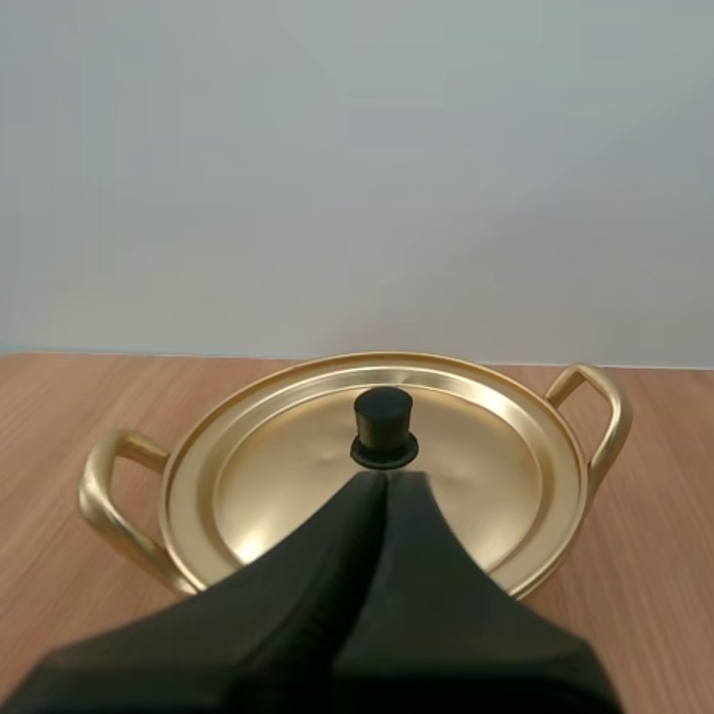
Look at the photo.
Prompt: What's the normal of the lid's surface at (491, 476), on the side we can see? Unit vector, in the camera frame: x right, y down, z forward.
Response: (-0.02, -0.89, -0.46)

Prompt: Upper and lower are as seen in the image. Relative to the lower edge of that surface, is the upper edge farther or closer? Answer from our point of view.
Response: Farther

